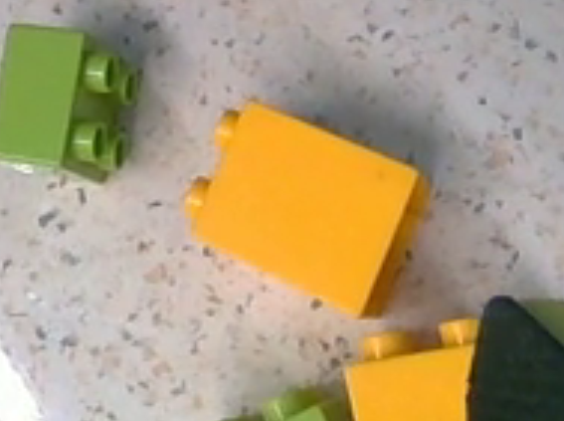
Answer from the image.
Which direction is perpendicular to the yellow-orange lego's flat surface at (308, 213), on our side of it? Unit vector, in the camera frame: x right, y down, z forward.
(-0.19, -0.08, -0.98)

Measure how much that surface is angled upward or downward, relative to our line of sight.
5 degrees up

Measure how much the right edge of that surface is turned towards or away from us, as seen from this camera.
10 degrees towards

